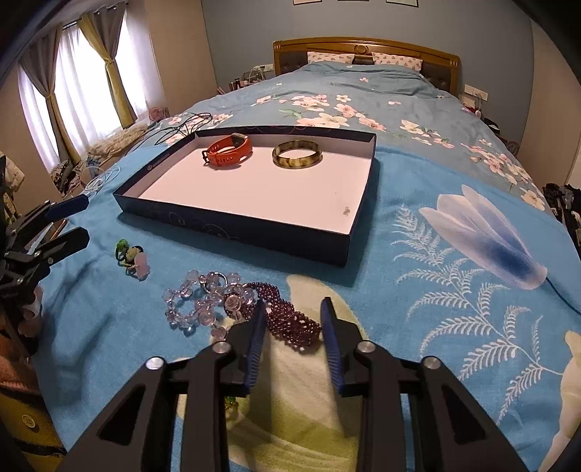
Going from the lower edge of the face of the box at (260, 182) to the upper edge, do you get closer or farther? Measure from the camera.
Farther.
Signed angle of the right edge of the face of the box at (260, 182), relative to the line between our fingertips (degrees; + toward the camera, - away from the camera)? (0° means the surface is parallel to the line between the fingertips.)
6
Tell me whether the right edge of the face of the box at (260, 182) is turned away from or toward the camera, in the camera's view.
Toward the camera.
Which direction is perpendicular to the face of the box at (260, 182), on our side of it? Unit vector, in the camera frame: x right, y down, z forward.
x=-0.11, y=-0.67, z=-0.73
